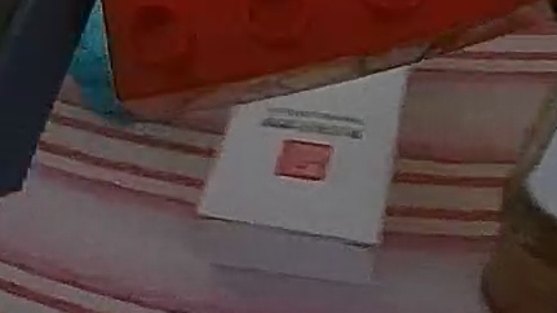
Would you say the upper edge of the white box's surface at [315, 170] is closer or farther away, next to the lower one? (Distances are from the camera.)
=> farther away
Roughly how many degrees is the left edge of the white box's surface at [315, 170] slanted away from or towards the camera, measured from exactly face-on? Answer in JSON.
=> {"direction": "away", "degrees": 4}
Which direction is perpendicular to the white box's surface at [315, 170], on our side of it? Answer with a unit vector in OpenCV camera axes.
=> x=-0.08, y=-0.54, z=-0.84
